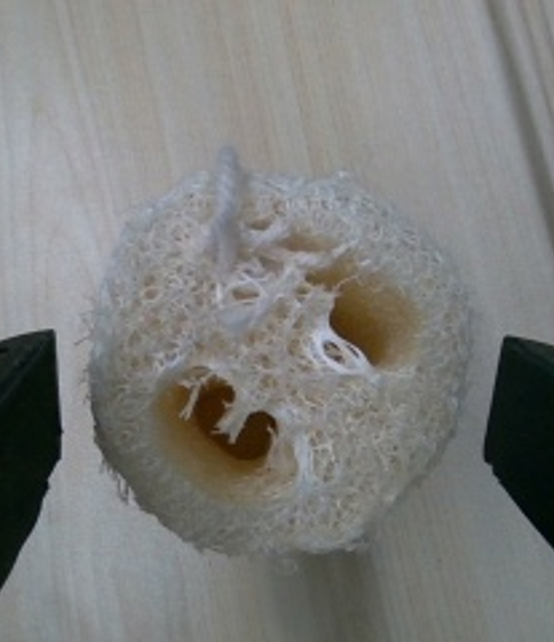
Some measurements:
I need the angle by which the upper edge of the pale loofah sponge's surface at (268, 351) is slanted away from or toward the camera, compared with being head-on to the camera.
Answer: 6 deg toward the camera
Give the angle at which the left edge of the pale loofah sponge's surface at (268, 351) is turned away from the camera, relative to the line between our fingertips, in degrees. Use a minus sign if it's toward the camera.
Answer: 1
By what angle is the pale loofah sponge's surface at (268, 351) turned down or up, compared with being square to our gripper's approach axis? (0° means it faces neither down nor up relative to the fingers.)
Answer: 15 deg up
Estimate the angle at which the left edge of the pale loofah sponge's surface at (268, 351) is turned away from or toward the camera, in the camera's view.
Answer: 5 deg toward the camera
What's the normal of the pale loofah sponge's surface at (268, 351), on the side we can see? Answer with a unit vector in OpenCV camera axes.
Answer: x=0.10, y=0.05, z=-0.99
